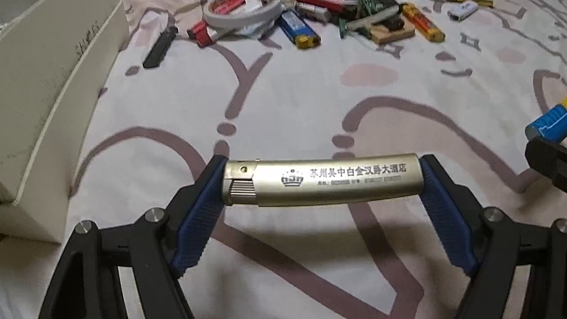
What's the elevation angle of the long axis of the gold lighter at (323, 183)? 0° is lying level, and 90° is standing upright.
1 degree
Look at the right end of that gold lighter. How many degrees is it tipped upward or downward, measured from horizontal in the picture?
up by 3 degrees
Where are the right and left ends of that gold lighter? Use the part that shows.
(424, 173) and (221, 183)
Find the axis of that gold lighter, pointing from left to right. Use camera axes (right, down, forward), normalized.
[0.99, -0.03, -0.11]
